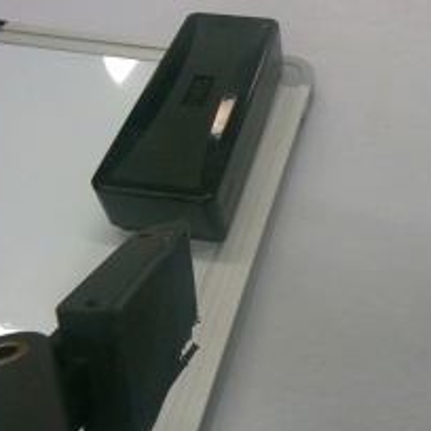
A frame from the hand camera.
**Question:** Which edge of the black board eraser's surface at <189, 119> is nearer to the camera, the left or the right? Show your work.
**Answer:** Normal (right, down, forward): x=-0.15, y=-0.62, z=-0.77
Result: right

